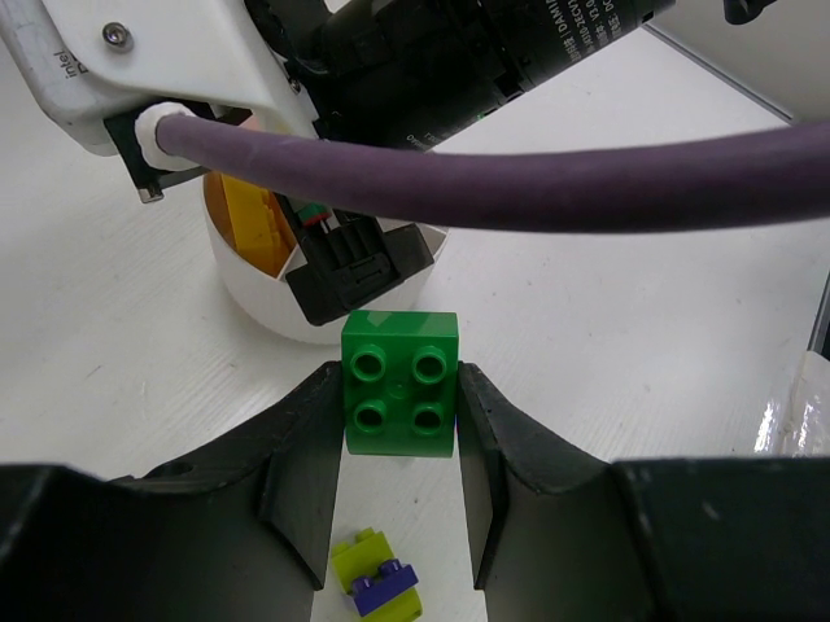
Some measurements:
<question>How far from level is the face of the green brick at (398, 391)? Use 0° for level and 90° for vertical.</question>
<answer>44 deg.</answer>
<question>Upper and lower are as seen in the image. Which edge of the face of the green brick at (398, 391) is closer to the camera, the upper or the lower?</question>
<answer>Upper.</answer>
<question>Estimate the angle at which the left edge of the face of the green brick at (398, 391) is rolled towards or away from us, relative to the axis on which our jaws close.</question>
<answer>0 deg.</answer>
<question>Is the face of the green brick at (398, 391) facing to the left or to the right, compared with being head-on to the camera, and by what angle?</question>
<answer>Left by 2 deg.</answer>
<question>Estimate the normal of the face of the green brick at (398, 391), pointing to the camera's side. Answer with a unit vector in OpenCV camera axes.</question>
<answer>(0.00, 0.26, -0.97)</answer>
